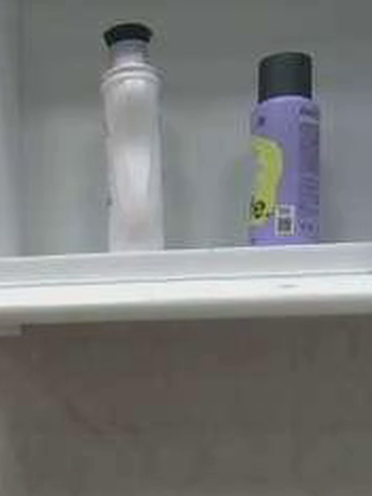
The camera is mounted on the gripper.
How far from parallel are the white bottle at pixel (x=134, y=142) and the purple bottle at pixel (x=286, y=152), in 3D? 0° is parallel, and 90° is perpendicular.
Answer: 2 degrees
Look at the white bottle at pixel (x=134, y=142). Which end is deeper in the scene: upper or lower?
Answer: upper
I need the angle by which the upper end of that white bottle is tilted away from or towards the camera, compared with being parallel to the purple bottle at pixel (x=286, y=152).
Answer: 0 degrees
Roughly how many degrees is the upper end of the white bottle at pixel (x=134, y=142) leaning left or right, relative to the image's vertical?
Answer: 2 degrees left
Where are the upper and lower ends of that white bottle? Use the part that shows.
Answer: (x=129, y=23) and (x=139, y=250)
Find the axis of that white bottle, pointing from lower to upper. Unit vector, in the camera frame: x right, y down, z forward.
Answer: (-0.05, -0.97, 0.23)
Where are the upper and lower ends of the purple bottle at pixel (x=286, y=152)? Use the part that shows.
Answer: (x=287, y=52) and (x=286, y=244)
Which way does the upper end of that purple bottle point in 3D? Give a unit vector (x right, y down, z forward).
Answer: (-0.01, -0.97, 0.23)
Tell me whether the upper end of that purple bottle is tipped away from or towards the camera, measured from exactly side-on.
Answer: away
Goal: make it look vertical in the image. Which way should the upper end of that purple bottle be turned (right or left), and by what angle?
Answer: 0 degrees
